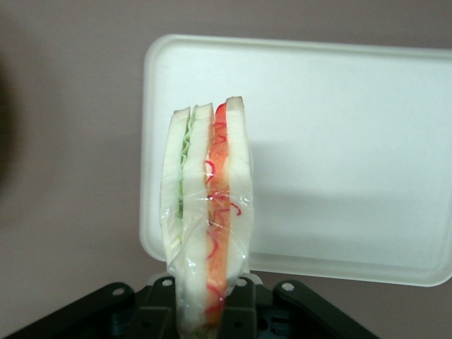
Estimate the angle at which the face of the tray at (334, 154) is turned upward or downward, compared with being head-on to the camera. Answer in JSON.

{"direction": "down", "degrees": 4}

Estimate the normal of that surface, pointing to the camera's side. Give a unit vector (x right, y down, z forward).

(-0.07, 0.12, -0.99)

